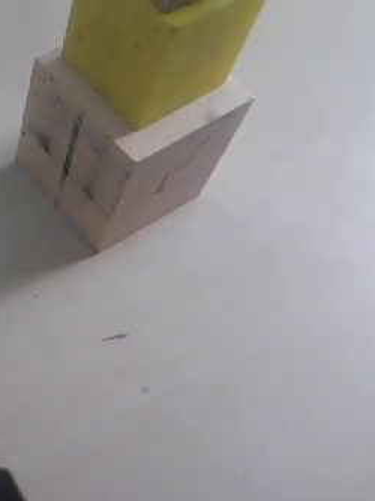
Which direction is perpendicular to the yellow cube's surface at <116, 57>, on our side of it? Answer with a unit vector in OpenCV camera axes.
(-0.68, 0.46, -0.57)

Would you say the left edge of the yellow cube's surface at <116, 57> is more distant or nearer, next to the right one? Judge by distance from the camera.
more distant

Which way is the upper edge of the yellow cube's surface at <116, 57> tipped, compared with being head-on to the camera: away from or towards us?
towards us

